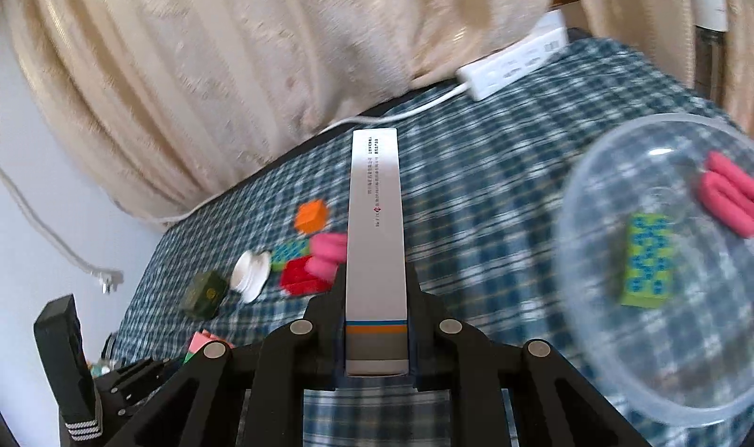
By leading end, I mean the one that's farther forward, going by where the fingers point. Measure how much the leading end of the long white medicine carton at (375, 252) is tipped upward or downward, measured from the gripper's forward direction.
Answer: upward by 40°
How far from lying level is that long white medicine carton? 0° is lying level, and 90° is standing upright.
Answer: 12°
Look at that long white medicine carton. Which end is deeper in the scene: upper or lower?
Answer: the upper end
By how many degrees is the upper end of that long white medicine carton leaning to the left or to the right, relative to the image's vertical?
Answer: 0°
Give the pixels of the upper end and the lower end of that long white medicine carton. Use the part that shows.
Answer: (375, 128) and (375, 376)
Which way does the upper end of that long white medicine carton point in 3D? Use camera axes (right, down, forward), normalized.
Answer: (0.00, -0.87, 0.50)
